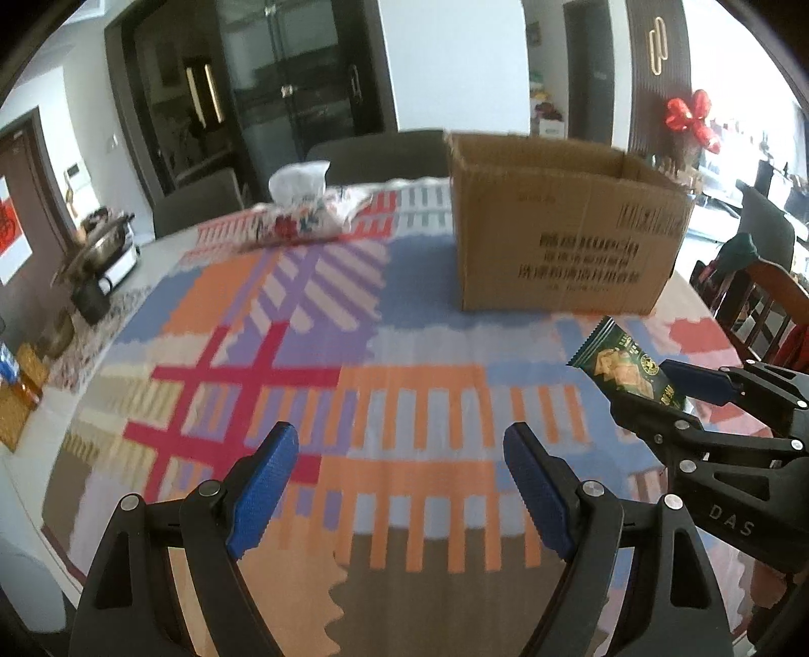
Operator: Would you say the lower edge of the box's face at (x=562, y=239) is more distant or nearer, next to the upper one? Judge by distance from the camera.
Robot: More distant.
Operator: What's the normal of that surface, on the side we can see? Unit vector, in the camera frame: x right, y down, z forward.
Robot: [-0.09, 0.74, -0.67]
